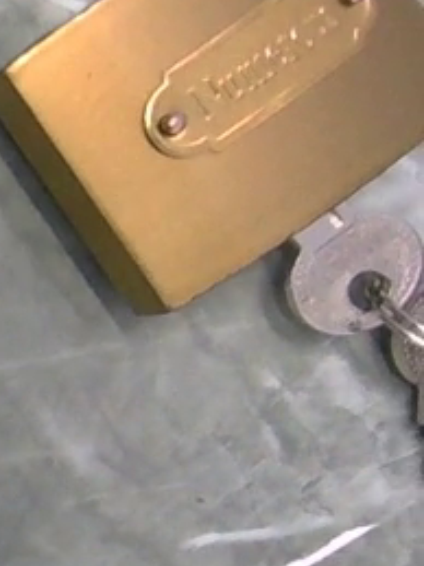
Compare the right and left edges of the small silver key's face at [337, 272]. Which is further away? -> Right
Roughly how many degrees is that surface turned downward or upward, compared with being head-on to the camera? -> 5 degrees down
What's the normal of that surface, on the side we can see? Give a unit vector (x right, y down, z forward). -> [0.66, 0.06, -0.75]
